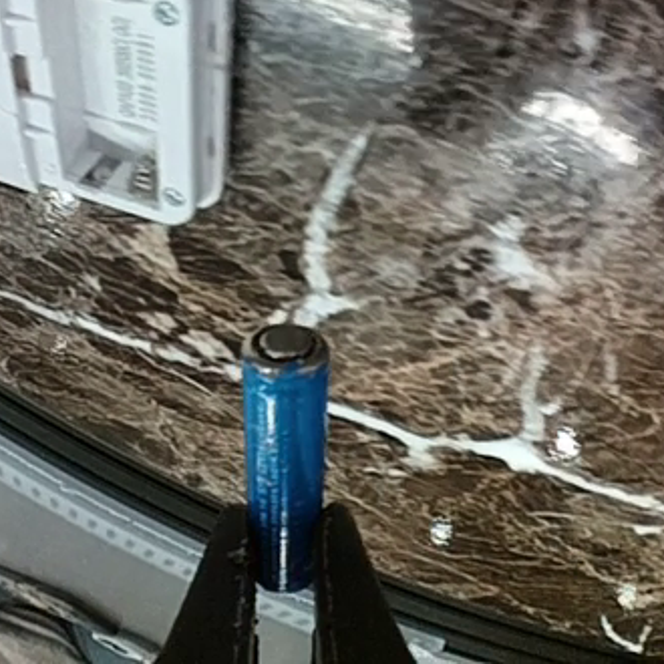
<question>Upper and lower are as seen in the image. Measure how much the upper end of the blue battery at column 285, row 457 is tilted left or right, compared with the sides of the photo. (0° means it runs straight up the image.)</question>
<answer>0°</answer>
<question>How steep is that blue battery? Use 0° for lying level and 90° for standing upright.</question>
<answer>21°</answer>
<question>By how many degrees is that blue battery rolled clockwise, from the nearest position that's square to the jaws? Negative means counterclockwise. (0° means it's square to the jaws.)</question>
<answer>0</answer>
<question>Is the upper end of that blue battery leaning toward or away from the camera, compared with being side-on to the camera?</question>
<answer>Toward</answer>
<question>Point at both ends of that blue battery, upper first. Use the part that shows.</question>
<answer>column 285, row 324 and column 285, row 590</answer>
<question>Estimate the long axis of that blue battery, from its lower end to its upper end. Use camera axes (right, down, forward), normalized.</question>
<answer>x=0.03, y=-0.87, z=-0.49</answer>
